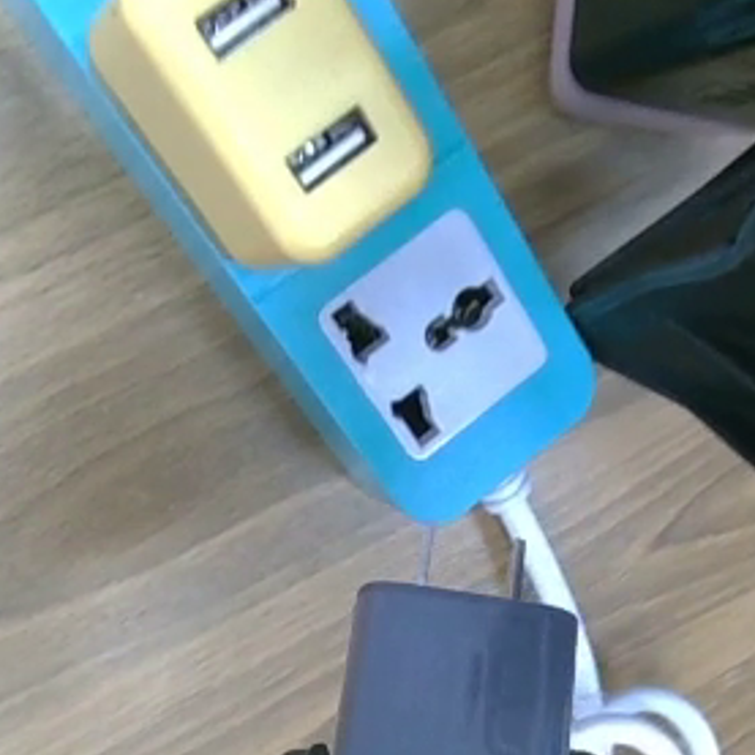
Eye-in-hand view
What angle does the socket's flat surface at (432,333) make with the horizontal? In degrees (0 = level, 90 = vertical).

3°

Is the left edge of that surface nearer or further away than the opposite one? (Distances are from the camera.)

Nearer

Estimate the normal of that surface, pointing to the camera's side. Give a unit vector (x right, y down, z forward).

x=0.29, y=0.16, z=-0.94

